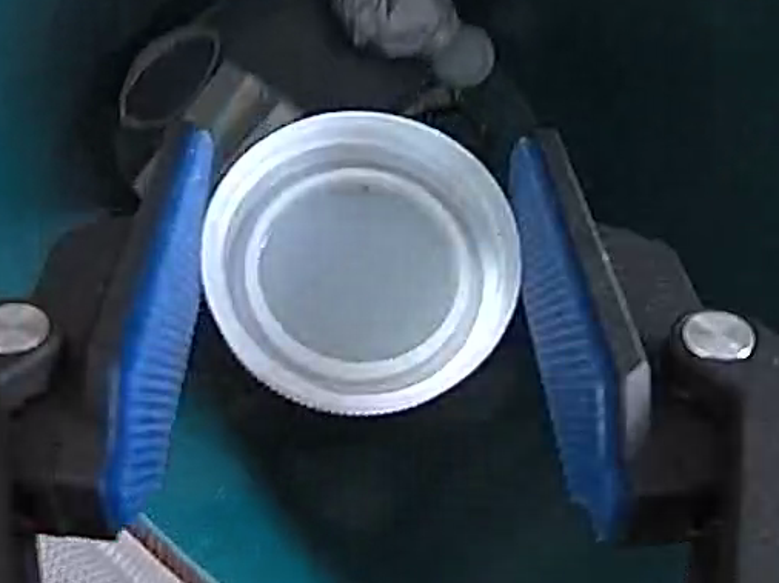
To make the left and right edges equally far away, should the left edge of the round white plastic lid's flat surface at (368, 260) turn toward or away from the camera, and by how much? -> Turn it away from the camera by 4°
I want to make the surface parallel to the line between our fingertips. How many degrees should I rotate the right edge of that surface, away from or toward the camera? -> Turn it toward the camera by 3°
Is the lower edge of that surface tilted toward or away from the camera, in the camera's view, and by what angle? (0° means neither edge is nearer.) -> Away from the camera by 5°
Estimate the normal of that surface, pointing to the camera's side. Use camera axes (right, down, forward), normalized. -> (0.10, 0.11, -0.99)
